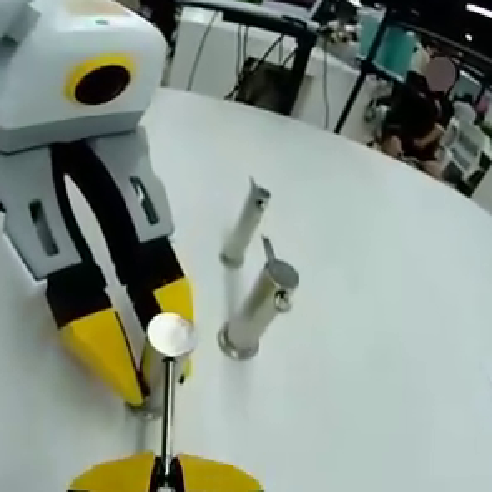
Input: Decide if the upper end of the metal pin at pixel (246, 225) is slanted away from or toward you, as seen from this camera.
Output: toward
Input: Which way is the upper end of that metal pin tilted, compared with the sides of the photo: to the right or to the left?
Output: right
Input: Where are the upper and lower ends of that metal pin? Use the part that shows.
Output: (264, 185) and (227, 265)
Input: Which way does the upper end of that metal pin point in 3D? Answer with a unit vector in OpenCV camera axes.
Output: x=0.36, y=-0.70, z=-0.61
